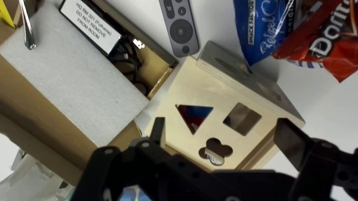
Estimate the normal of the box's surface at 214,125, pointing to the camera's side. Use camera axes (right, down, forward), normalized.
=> x=-0.23, y=0.43, z=-0.87
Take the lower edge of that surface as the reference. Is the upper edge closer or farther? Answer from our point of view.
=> closer
